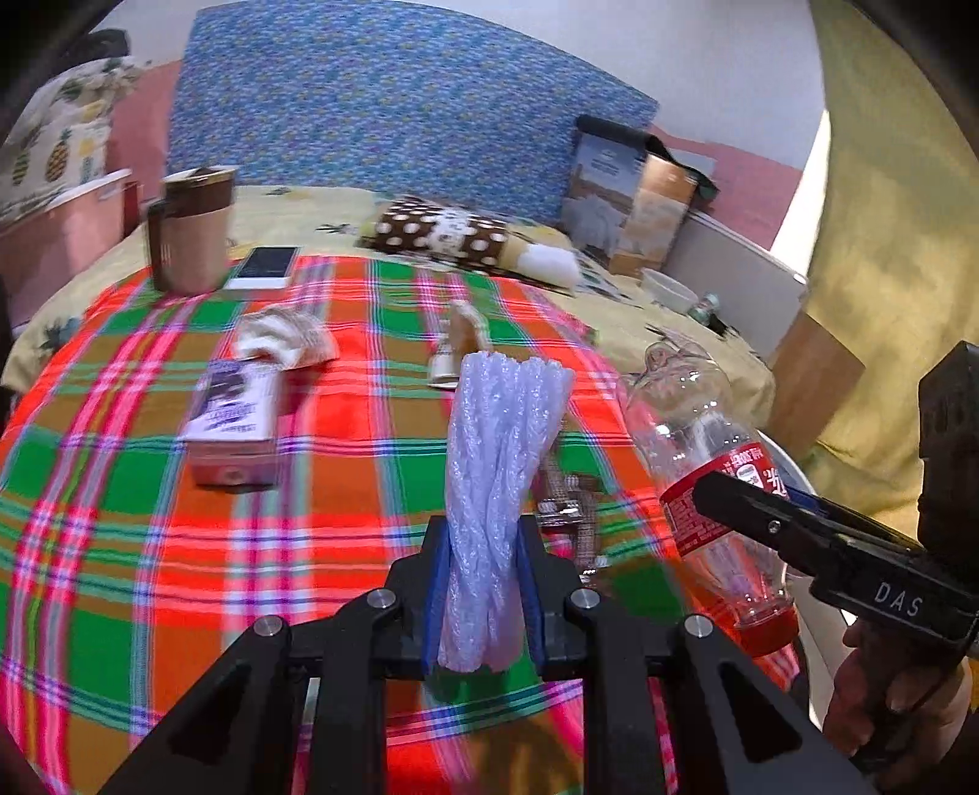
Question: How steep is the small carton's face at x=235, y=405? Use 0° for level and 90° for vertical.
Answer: 2°

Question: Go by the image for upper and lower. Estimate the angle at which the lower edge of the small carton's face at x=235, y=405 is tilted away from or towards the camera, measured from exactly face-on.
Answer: towards by 50°

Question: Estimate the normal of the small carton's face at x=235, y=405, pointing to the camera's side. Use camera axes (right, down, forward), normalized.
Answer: [0.30, -0.77, -0.57]

